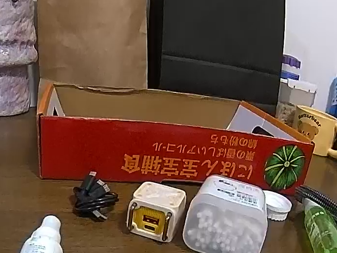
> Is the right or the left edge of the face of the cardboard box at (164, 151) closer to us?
Left
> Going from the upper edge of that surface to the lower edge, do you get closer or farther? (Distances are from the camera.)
Farther
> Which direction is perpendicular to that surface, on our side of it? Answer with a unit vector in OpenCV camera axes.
[0.24, 0.32, -0.92]
